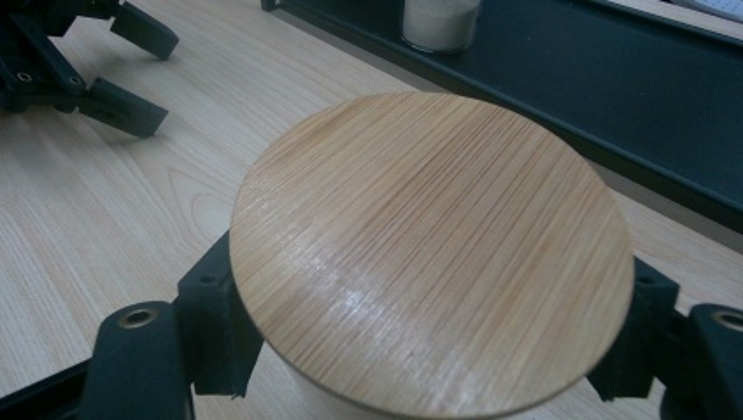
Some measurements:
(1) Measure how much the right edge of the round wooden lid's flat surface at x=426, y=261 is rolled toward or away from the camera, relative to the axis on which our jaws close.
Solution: 0°
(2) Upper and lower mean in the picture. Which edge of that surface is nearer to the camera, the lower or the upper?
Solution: lower
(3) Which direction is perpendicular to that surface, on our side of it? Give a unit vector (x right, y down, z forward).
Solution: (0.01, -0.62, -0.78)
